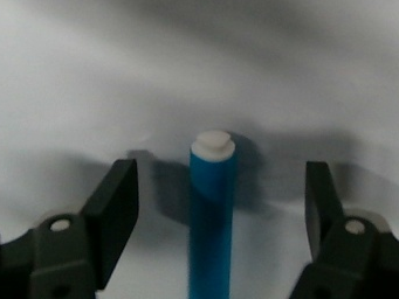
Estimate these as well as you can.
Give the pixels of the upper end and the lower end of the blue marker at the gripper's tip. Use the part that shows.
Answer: x=212, y=131 and x=209, y=298
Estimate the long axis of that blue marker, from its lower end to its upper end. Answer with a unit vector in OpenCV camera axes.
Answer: (0.00, -0.88, -0.47)
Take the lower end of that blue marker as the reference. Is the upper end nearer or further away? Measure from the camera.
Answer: Nearer.
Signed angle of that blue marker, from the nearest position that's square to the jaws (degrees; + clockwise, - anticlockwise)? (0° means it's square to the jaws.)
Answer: 3
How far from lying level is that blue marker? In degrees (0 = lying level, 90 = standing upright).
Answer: 0°.
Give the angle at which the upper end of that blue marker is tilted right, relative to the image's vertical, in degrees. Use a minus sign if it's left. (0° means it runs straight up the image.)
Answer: 1
